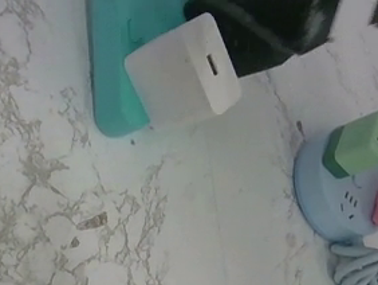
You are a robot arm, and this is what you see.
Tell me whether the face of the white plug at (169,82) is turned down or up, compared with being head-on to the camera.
down

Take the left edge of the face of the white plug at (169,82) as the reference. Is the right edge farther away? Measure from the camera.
nope

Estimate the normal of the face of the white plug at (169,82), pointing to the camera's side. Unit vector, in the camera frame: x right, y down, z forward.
[-0.55, 0.42, -0.72]

